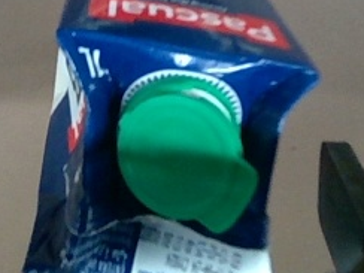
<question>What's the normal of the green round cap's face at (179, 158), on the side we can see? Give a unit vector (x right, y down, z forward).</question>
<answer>x=0.04, y=0.44, z=-0.90</answer>
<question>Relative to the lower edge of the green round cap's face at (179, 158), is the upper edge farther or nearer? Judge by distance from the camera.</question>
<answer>nearer</answer>
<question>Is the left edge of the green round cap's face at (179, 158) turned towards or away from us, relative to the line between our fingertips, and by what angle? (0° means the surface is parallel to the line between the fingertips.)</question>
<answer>3° towards</answer>
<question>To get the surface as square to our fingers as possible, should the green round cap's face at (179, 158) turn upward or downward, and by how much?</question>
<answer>turn it 4° up</answer>
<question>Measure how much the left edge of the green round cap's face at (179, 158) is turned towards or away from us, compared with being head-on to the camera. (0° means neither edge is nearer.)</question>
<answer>2° towards</answer>
